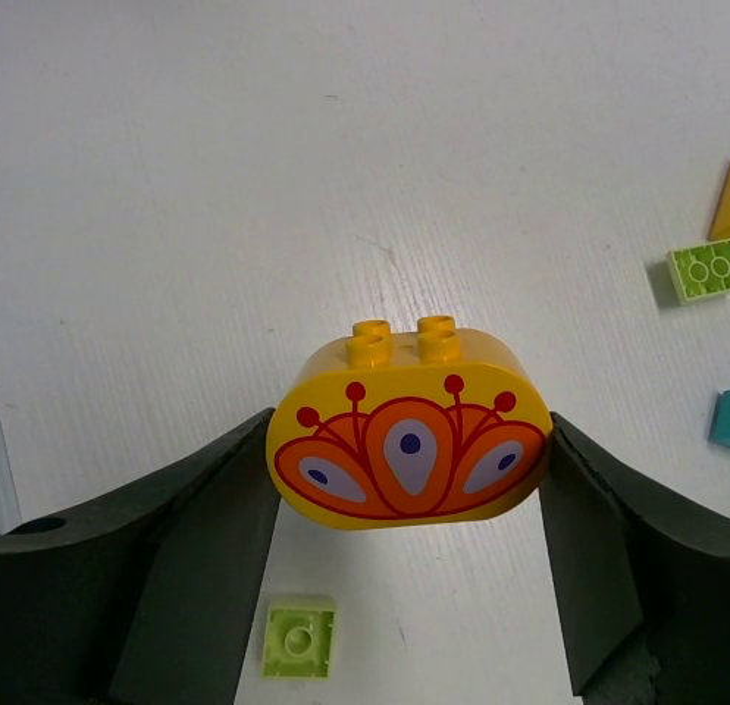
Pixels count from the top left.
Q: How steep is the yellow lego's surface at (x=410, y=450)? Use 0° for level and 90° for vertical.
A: 29 degrees
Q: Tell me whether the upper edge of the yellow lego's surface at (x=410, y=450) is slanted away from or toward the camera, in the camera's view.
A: Toward
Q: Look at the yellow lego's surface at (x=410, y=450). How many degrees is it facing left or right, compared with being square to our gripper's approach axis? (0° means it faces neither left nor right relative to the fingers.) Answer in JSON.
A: {"direction": "right", "degrees": 3}
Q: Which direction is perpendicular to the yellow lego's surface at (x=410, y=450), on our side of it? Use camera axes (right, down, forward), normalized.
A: [-0.08, 0.30, -0.95]
